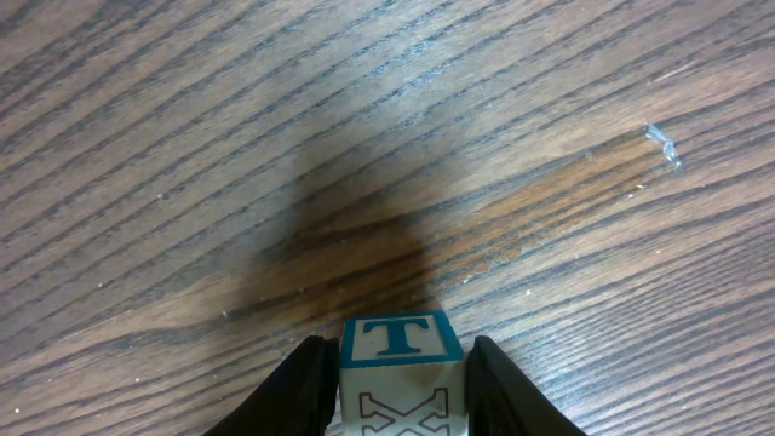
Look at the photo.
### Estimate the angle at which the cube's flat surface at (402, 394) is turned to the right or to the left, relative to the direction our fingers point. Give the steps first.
Normal (right, down, forward): (0.04, 0.02, -1.00)
Fingers: (0.01, -0.44, 0.90)
Result: 3° right

